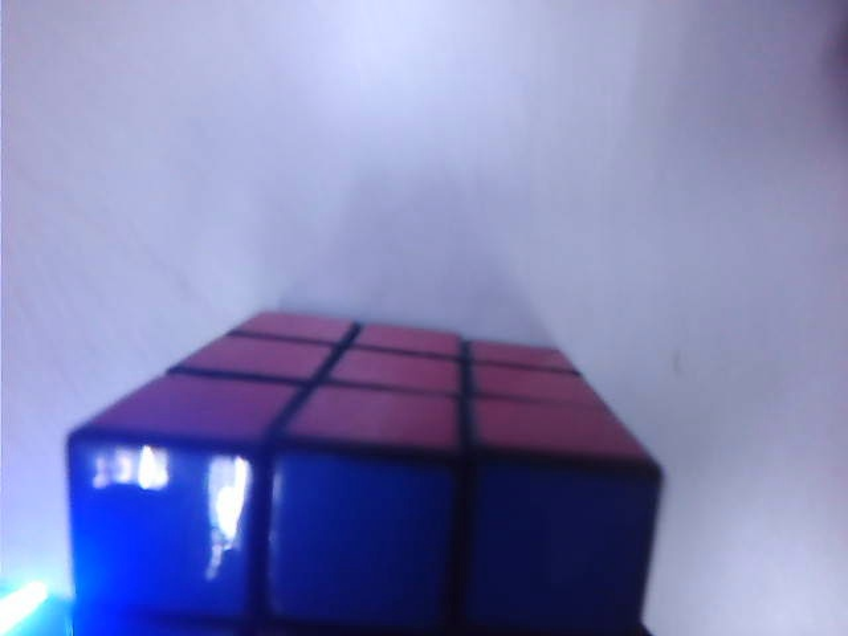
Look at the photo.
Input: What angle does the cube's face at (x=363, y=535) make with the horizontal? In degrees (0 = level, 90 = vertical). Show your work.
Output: Normal (right, down, forward): x=0.01, y=0.19, z=-0.98
Up: x=-0.09, y=0.18, z=-0.98
Result: 6 degrees
